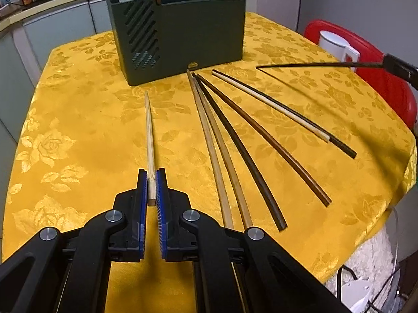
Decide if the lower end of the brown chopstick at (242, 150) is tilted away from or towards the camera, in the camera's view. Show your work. Ends: lower (283, 229); upper (193, 74)
Axis, upper to lower (right, down, forward): (0.36, 0.76, -0.54)
Result: towards
